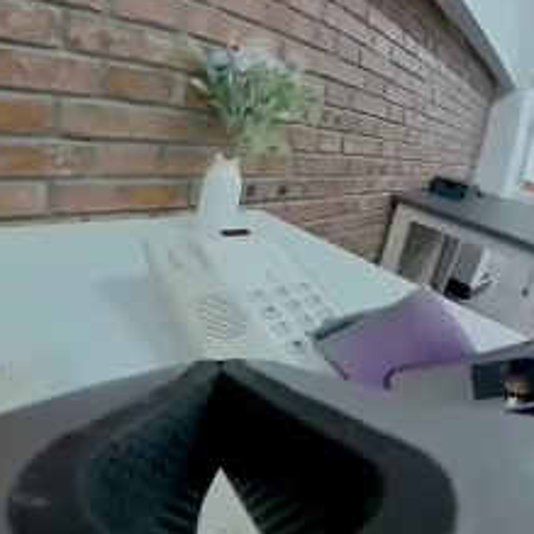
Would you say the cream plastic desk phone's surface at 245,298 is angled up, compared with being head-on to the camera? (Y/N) Y
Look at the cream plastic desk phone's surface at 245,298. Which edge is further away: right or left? the right edge
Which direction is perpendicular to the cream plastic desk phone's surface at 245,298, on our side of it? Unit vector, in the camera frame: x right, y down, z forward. x=0.32, y=-0.76, z=-0.56
